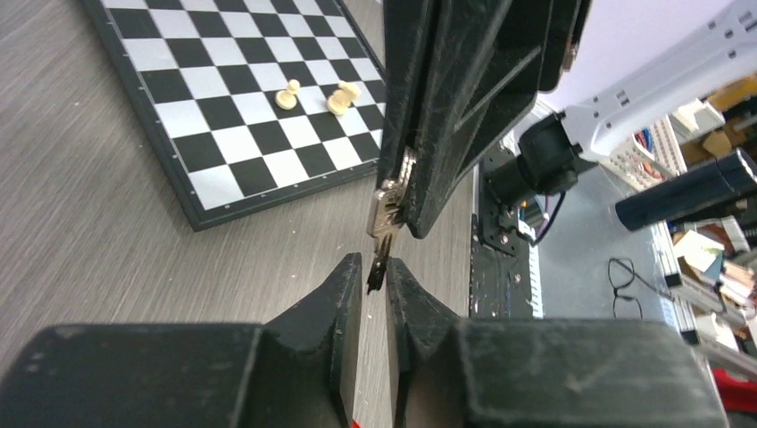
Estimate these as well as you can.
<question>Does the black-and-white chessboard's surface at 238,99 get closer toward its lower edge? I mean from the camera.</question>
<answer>yes</answer>
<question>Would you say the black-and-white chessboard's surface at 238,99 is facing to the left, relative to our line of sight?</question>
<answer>no</answer>
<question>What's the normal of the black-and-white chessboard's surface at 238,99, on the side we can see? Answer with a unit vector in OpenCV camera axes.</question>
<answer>(0.52, -0.40, -0.75)</answer>
